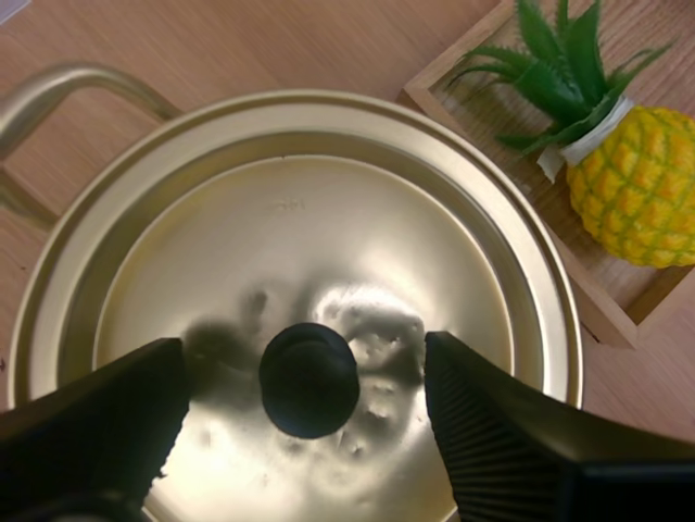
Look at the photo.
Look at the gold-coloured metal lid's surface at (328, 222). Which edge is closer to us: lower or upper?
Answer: The lower edge
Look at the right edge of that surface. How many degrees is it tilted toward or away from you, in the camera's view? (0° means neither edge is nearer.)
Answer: 1° away from me
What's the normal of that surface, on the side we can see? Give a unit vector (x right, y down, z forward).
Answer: (0.06, -0.11, -0.99)
